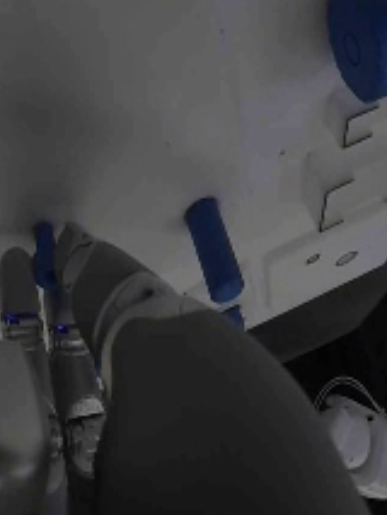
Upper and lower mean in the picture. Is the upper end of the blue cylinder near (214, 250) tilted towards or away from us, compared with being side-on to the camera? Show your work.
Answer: Ends: upper (198, 201); lower (230, 300)
Axis, lower to upper (right, down, forward): [-0.32, -0.86, 0.41]
Result: away from us
